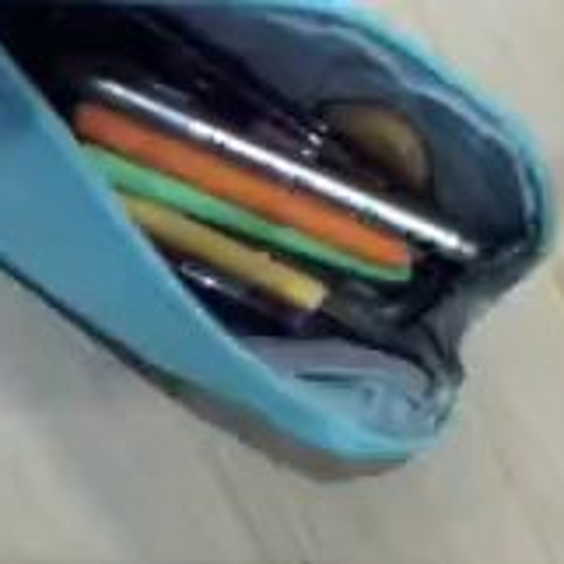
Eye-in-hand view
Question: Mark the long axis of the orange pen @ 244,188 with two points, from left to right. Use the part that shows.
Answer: 73,114 and 413,260

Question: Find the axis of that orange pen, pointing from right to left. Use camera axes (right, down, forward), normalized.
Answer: (-0.91, -0.38, -0.16)

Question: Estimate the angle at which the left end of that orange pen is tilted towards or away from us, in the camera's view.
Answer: 7 deg towards

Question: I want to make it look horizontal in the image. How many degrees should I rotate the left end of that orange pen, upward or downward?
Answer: Turn it 23 deg down

